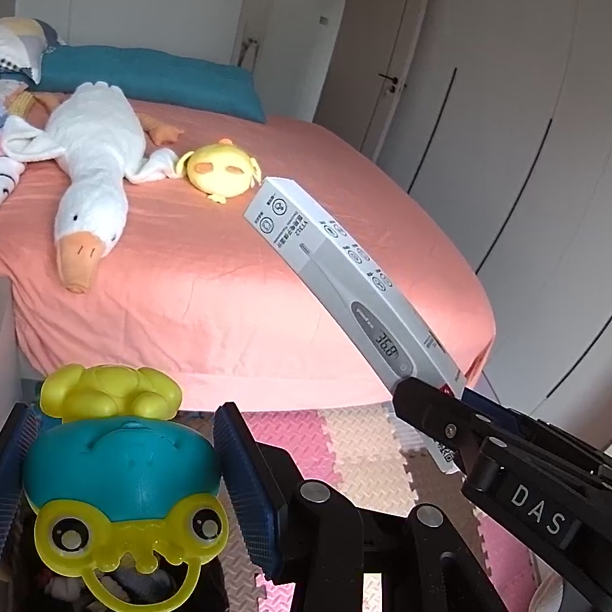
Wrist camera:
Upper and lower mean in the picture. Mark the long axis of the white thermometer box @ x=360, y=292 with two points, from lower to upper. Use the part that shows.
x=448, y=407 and x=257, y=188
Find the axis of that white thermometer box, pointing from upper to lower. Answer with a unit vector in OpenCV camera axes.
(0.66, 0.73, -0.18)
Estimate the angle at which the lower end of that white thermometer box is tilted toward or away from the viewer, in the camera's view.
7° toward
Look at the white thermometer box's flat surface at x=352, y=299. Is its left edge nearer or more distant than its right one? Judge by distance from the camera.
more distant
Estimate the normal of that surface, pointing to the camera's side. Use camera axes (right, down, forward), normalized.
(-0.47, 0.21, -0.86)
